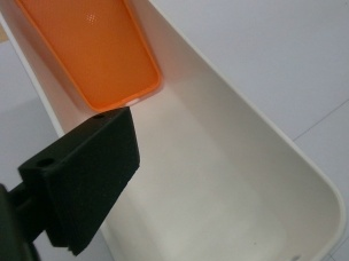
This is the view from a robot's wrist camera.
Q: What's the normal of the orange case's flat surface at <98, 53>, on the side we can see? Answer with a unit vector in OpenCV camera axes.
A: x=0.30, y=0.32, z=-0.90
